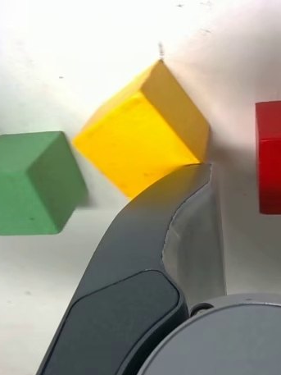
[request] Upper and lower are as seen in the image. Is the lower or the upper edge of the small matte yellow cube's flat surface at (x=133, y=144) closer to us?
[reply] The upper edge.
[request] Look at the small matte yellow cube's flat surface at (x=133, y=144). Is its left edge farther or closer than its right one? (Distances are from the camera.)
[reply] Farther.
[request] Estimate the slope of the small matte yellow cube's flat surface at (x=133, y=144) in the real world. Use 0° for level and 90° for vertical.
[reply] 1 deg.
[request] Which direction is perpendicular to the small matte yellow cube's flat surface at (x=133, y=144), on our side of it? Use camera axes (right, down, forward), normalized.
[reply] [-0.24, 0.58, -0.78]
